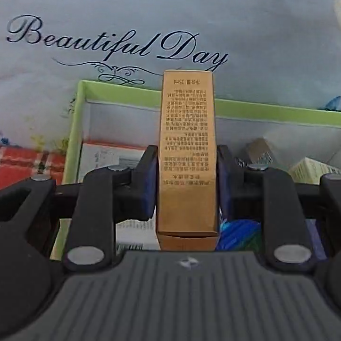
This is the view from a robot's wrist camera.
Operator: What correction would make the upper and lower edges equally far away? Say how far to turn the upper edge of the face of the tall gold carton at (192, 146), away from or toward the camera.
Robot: Turn it 26 deg toward the camera.
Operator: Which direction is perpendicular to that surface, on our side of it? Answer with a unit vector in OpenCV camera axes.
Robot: (-0.03, -0.38, -0.92)
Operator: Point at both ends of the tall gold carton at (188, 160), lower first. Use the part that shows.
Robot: (188, 250) and (188, 70)
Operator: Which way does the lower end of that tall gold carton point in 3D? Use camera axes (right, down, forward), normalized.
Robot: (-0.03, 0.93, -0.37)
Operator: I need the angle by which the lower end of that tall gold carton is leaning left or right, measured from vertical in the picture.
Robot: 0 deg.
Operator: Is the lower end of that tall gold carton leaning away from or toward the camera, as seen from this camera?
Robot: Toward.
